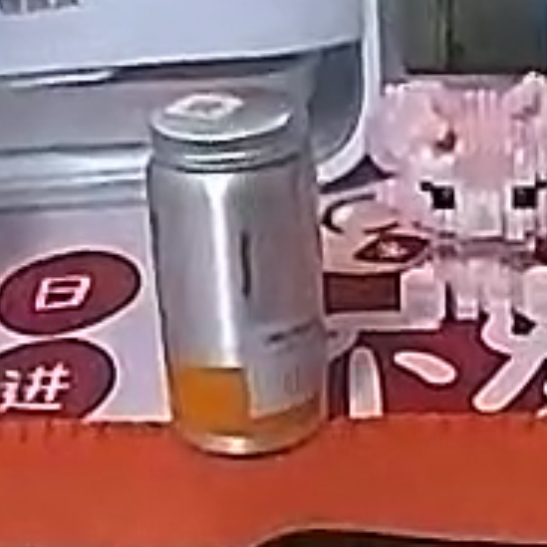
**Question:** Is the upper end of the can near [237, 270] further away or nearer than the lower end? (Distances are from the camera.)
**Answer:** Nearer

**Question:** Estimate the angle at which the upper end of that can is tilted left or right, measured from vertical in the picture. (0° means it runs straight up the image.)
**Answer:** Left by 4°

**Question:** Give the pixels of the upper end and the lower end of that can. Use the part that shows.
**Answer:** [227, 87] and [249, 454]

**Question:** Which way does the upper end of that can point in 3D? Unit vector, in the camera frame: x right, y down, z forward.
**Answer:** (-0.05, -0.92, -0.38)

